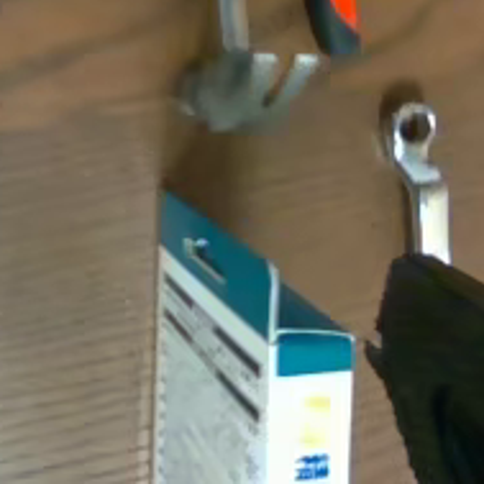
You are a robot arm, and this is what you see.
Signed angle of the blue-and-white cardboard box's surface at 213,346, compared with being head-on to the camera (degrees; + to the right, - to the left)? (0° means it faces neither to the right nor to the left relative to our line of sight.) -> -68
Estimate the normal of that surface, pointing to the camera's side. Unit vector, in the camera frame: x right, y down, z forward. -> x=-0.91, y=0.07, z=-0.42
